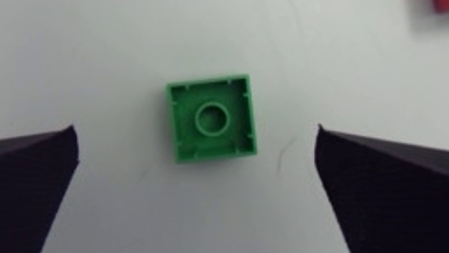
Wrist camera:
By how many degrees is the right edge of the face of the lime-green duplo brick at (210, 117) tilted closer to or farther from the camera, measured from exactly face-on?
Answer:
1 degree farther
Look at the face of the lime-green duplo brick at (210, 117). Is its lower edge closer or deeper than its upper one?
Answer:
Deeper
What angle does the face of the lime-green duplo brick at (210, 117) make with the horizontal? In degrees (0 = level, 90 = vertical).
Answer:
2 degrees
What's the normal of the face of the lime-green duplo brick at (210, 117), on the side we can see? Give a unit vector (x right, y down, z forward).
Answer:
x=0.05, y=0.17, z=-0.98
